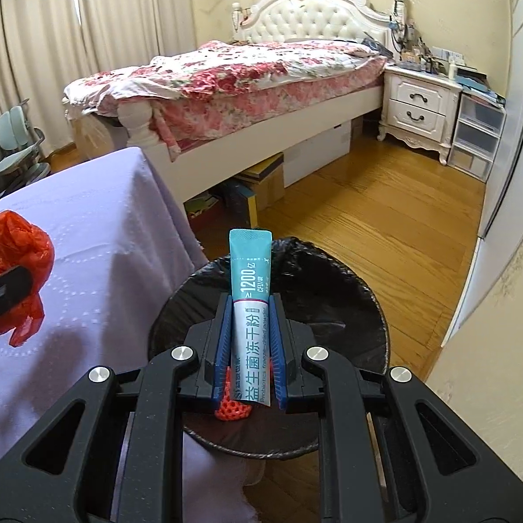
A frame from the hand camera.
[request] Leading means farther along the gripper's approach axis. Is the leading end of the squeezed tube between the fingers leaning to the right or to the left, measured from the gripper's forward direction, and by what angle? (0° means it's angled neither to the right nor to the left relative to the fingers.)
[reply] Right by 1 deg
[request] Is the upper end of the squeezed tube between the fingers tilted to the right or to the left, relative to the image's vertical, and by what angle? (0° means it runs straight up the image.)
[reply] Right by 1 deg
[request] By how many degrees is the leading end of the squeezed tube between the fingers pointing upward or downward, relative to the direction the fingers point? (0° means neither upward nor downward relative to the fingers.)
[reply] Up by 34 deg
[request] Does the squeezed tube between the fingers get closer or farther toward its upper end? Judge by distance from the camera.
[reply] Farther
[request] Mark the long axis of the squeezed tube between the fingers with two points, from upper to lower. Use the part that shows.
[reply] x=252, y=229 and x=249, y=406
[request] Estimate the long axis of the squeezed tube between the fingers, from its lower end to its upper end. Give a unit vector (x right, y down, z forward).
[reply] [0.00, -0.81, 0.58]
